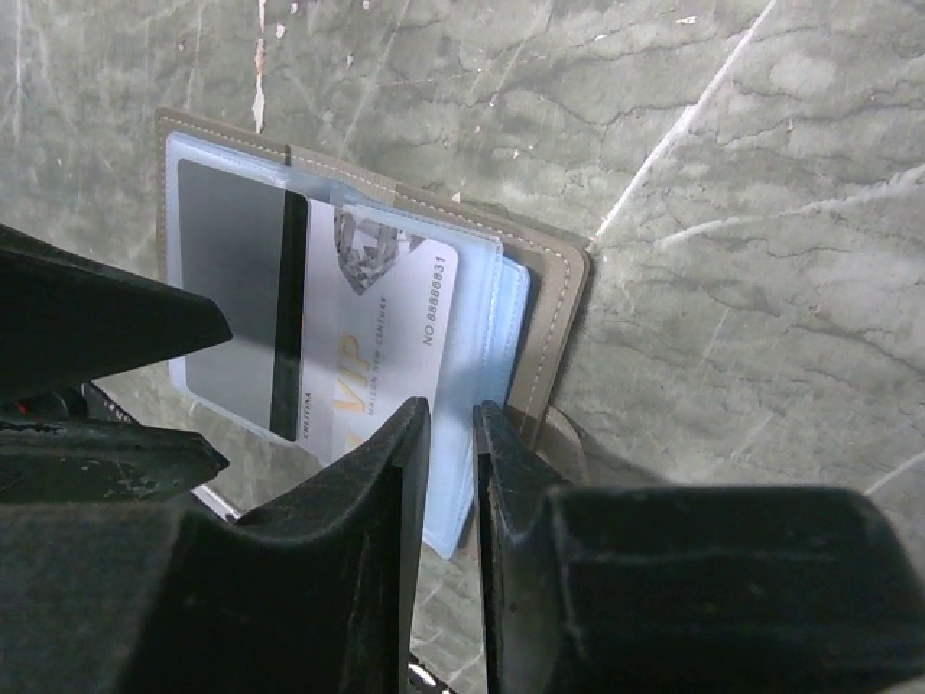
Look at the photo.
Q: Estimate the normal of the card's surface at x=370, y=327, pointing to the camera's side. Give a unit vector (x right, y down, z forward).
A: (-0.56, 0.25, -0.79)
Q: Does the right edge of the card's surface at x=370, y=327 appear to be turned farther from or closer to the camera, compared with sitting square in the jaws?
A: closer to the camera
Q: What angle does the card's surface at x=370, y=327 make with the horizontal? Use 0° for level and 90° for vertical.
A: 1 degree
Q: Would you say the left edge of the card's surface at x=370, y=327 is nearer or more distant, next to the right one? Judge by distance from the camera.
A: more distant
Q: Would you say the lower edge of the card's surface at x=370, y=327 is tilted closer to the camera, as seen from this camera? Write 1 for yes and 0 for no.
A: 0
